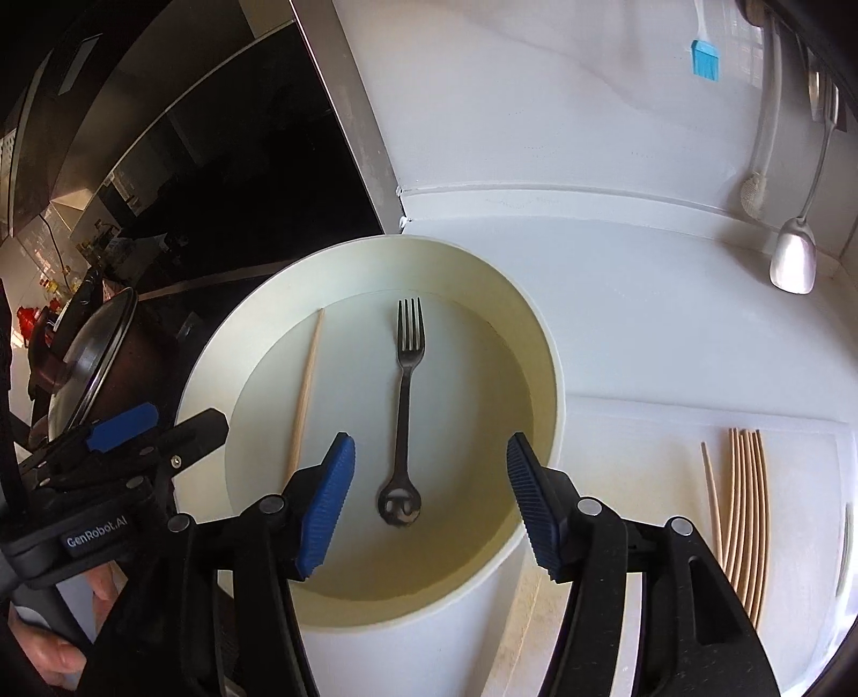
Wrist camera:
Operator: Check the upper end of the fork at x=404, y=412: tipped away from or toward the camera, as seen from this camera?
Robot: Away from the camera
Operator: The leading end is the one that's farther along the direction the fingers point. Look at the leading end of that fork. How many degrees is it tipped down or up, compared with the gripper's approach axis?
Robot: Up by 45 degrees
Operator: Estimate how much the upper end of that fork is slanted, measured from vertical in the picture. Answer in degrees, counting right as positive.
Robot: 5
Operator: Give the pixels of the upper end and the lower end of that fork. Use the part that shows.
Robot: x=414, y=297 and x=395, y=526
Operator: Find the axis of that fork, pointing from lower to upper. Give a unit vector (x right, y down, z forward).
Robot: x=0.05, y=-0.84, z=0.54
